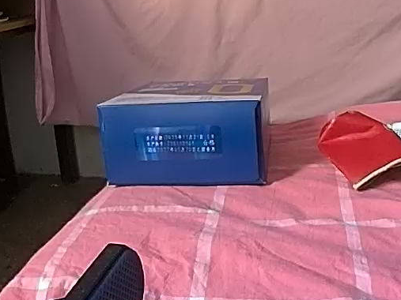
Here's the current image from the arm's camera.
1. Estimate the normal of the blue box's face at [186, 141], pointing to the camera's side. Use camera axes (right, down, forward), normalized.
(-0.19, 0.26, -0.95)
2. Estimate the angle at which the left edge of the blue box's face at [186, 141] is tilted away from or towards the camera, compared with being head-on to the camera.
away by 13 degrees
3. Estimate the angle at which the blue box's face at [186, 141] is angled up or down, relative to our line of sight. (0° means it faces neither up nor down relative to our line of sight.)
down by 15 degrees
